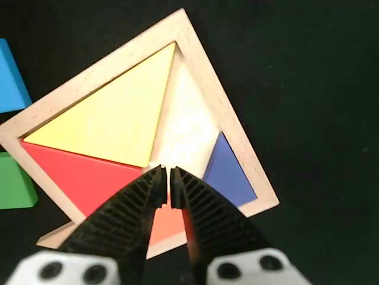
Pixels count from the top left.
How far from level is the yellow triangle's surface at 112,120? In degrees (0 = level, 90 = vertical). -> 1°
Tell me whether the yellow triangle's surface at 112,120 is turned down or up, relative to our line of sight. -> down
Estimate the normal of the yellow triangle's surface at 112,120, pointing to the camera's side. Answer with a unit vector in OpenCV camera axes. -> [0.02, 0.41, -0.91]
